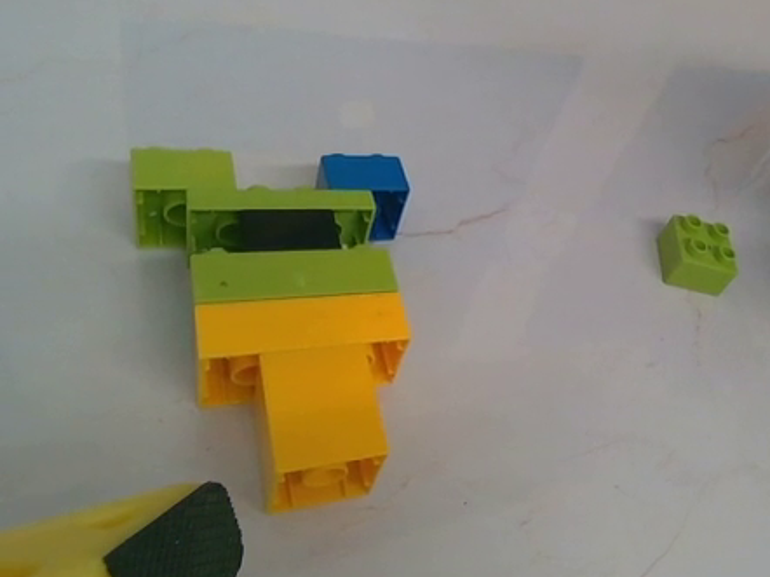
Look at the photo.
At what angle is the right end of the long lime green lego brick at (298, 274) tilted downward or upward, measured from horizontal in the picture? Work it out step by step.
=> Ends: right (397, 268); left (191, 279)
Result: up by 3°
